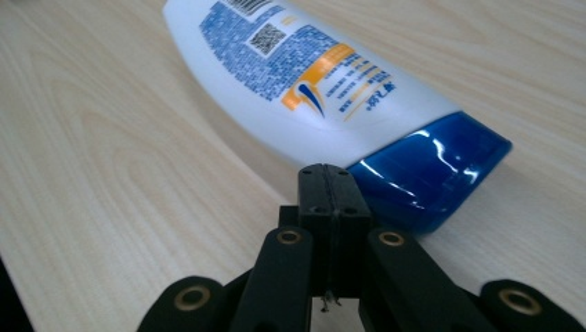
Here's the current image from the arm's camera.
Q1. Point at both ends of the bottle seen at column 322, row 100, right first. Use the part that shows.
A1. column 474, row 193 and column 165, row 5

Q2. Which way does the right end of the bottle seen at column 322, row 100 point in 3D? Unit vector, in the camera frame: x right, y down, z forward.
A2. [0.77, 0.56, -0.32]

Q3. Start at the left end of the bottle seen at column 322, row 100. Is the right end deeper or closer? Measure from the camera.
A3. closer

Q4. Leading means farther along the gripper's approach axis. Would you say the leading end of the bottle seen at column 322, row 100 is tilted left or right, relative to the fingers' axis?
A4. left

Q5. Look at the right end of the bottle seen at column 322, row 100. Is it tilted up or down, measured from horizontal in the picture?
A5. down

